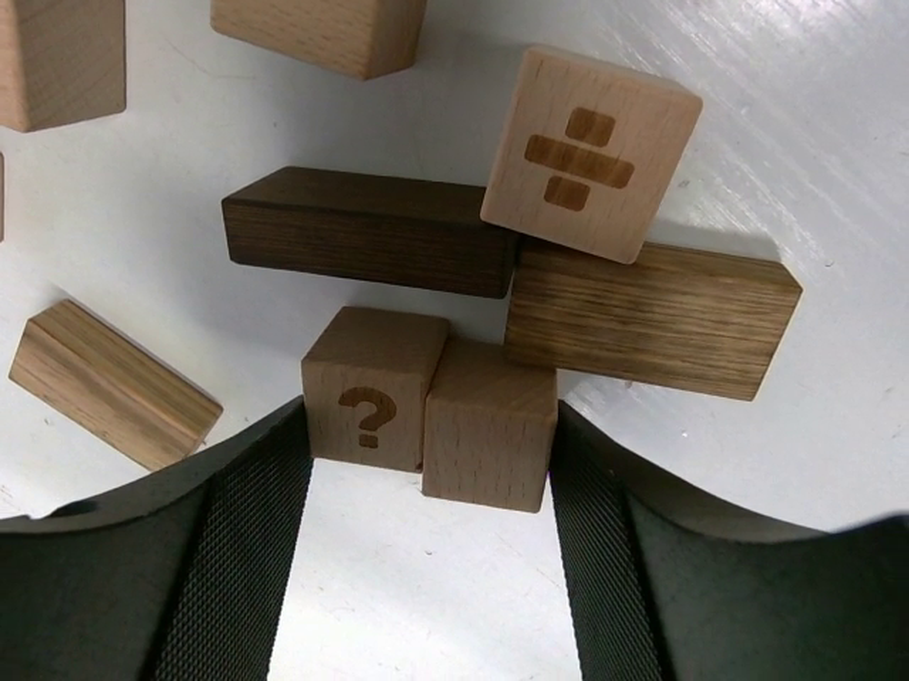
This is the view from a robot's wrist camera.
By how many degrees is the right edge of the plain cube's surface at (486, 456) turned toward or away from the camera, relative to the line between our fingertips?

Toward by 10 degrees

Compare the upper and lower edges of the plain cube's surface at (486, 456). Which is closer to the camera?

Upper

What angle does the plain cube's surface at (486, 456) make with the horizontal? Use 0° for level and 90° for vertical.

4 degrees

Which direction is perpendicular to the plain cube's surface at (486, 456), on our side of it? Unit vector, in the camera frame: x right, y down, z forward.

[-0.18, 0.44, -0.88]

